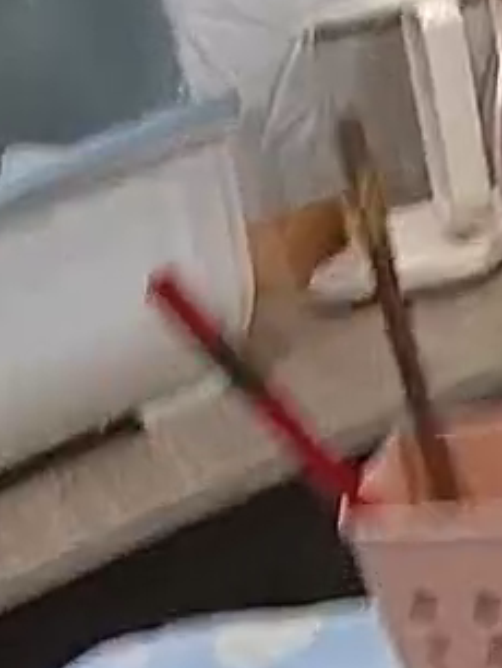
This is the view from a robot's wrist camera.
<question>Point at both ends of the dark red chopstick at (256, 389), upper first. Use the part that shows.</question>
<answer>(153, 272) and (361, 507)</answer>
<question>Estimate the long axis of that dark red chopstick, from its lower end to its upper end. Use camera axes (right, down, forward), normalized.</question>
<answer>x=-0.65, y=-0.73, z=-0.22</answer>
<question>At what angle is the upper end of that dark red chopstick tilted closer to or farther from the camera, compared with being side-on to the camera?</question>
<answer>closer to the camera by 15°</answer>
